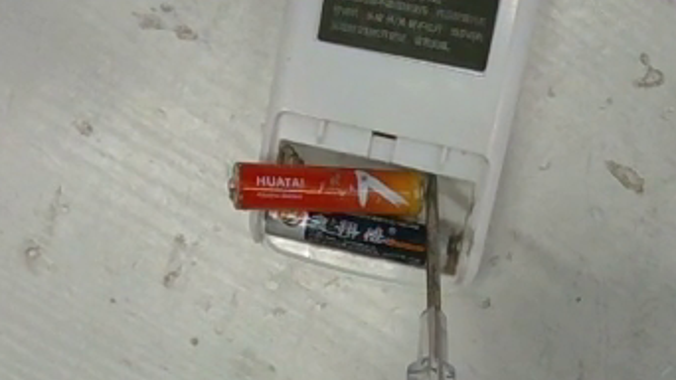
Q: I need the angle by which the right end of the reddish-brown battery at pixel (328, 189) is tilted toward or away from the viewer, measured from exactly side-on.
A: away from the viewer by 1 degree
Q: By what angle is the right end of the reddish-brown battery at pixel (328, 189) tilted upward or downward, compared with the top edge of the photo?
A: downward by 3 degrees
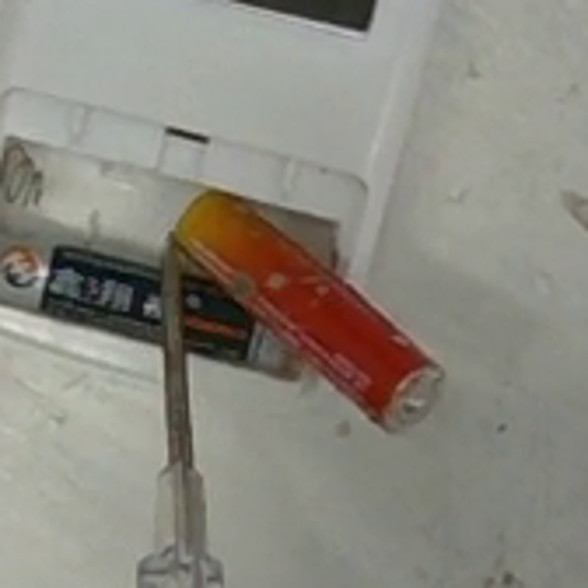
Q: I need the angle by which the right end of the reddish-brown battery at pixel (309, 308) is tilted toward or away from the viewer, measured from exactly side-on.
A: toward the viewer by 36 degrees
